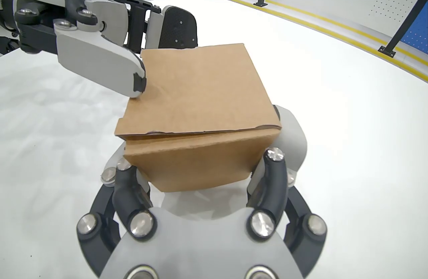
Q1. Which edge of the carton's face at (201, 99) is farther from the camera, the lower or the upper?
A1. upper

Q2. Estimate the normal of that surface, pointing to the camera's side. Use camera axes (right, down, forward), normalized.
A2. x=0.04, y=-0.46, z=-0.89

